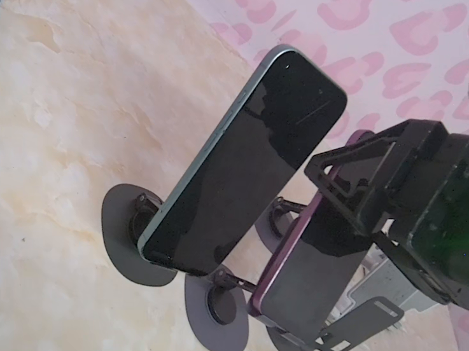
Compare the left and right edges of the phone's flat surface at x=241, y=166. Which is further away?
Right
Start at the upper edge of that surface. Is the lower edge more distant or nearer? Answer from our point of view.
More distant
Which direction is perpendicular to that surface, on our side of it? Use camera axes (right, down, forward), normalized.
x=0.48, y=0.53, z=-0.70
